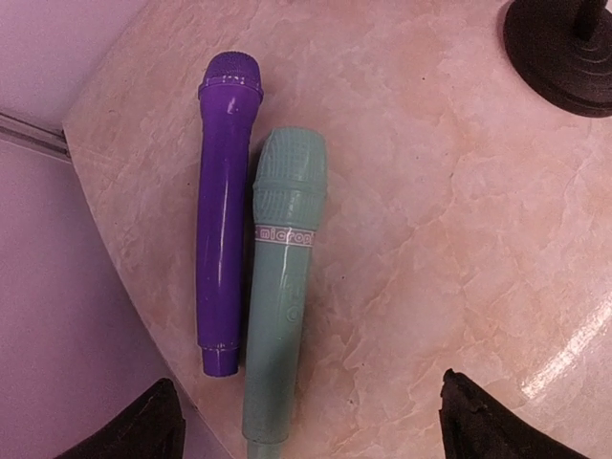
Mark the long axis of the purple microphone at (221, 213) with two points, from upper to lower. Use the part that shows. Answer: (239, 52) and (217, 376)
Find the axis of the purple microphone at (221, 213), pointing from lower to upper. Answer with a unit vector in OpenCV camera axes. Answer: x=0.04, y=-1.00, z=0.07
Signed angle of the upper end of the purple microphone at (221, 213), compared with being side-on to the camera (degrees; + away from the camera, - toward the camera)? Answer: 7
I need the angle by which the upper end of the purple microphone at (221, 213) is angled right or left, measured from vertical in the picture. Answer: 4 degrees right
